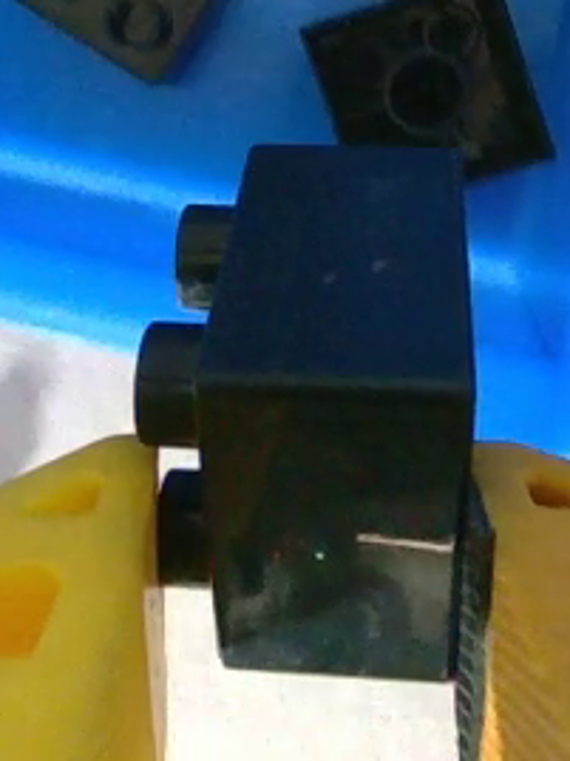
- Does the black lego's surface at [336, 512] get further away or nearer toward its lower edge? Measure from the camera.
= further away
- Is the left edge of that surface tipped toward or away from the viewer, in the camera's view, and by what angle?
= 5 deg away from the viewer
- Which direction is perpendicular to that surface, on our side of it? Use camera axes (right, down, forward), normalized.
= [-0.11, 0.60, -0.79]
